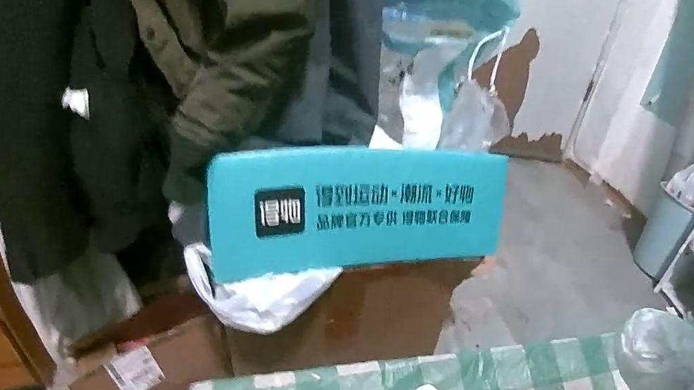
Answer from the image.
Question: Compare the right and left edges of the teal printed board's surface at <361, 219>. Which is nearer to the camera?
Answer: left

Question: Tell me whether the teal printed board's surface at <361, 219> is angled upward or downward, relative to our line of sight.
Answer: down

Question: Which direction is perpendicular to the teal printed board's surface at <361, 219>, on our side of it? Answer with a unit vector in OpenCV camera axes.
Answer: x=0.27, y=0.18, z=-0.95

